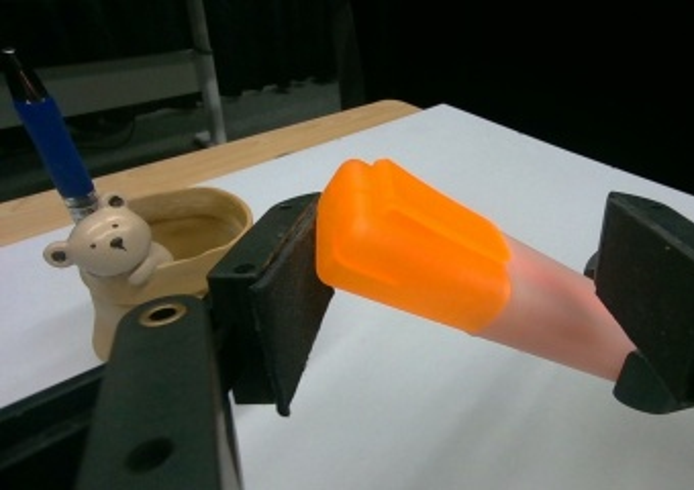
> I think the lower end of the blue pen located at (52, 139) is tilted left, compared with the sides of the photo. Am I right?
No.
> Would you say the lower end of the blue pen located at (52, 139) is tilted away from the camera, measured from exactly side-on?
Yes.
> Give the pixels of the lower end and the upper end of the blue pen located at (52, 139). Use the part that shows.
(87, 218) and (10, 48)
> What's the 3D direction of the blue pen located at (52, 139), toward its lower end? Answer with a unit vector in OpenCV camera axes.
(0.02, 0.80, 0.60)
